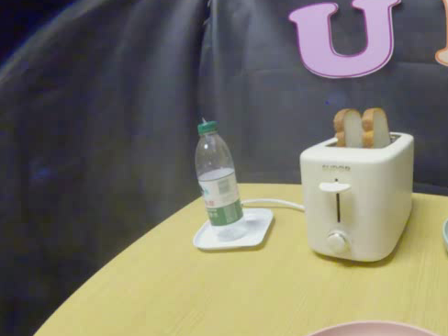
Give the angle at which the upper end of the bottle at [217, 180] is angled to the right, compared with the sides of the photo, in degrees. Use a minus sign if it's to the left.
-12
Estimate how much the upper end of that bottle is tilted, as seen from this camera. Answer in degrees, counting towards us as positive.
9
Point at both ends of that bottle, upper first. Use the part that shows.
[207, 121] and [233, 239]
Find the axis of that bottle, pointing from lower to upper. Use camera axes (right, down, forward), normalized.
(-0.21, -0.97, -0.11)
